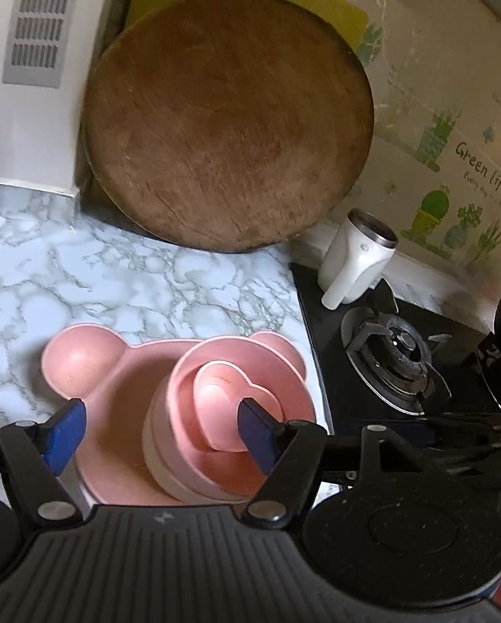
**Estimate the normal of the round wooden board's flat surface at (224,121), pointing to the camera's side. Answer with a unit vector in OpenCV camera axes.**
[0.18, 0.74, -0.64]

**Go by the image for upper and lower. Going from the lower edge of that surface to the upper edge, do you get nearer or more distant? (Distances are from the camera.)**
nearer

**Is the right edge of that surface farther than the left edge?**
yes

